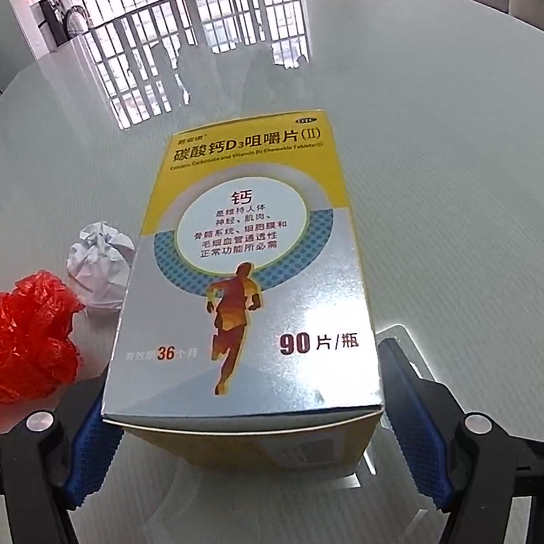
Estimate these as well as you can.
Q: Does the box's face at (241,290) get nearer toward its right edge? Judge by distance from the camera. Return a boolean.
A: true
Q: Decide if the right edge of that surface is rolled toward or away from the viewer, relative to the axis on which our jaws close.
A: toward the viewer
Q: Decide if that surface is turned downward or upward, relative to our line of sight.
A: upward
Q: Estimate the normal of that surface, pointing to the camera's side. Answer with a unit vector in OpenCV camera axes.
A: [-0.16, -0.57, -0.81]
